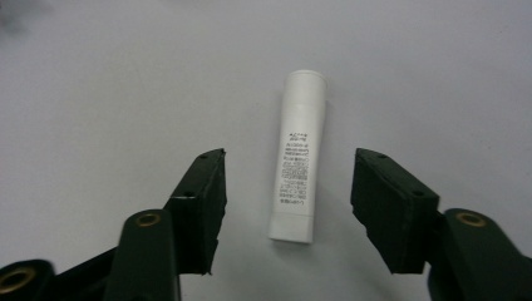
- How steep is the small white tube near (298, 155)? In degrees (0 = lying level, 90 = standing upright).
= 4°
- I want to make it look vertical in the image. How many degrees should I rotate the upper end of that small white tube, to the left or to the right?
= turn it left by 7°
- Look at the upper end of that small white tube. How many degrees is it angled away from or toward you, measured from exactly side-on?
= away by 20°
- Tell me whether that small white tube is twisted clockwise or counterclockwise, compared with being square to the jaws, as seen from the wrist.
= CW
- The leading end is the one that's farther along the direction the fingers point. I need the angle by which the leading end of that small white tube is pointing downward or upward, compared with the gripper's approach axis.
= up by 54°
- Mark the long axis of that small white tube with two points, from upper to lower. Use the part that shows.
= (308, 70) and (287, 241)
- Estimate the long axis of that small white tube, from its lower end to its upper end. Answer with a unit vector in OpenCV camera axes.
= (0.15, -0.94, 0.31)
